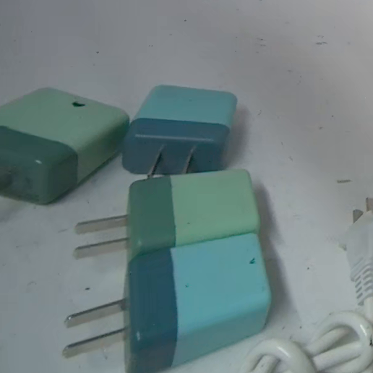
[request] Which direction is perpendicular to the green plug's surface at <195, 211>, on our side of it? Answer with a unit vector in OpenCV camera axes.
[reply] [0.06, -0.68, -0.73]
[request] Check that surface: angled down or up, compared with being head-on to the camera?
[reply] up
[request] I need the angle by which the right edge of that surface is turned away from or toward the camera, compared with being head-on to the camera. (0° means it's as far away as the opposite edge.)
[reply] 5° away
